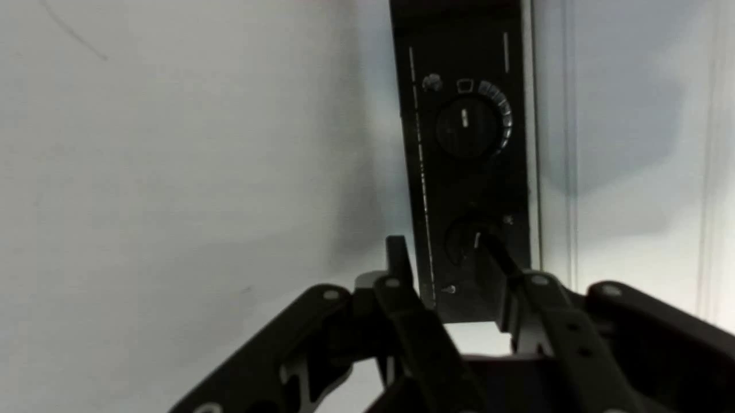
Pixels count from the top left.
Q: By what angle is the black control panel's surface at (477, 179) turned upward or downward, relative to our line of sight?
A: downward by 9°
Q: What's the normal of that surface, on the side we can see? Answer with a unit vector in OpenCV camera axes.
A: x=-0.13, y=0.22, z=-0.97
